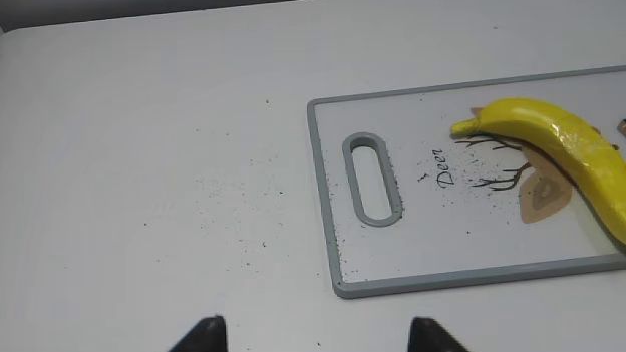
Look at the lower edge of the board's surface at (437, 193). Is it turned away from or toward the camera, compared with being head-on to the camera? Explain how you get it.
Normal (right, down, forward): x=-0.05, y=-0.68, z=-0.73
Result: Toward the camera.
